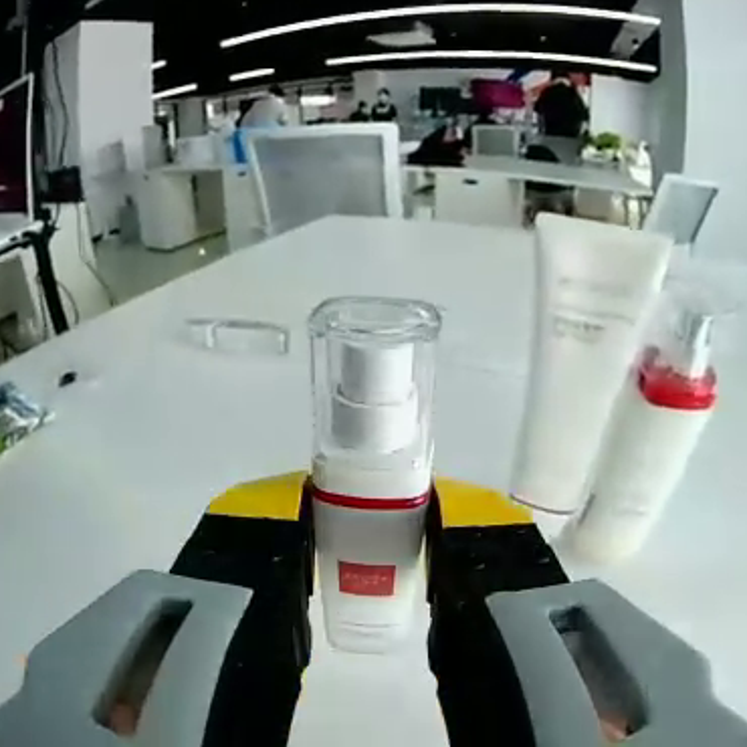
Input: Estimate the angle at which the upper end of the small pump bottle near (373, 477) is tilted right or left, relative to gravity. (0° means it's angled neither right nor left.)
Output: 3° right
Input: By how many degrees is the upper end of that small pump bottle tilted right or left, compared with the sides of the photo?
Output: 3° right
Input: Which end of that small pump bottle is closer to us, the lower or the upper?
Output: upper
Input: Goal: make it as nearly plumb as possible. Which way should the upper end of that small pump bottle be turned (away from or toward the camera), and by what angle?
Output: turn it 16° toward the camera
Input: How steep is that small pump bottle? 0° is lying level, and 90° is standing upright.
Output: 74°
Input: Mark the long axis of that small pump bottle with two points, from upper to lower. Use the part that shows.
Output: (381, 298) and (362, 651)
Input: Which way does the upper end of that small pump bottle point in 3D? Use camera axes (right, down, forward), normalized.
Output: (0.04, -0.96, -0.29)
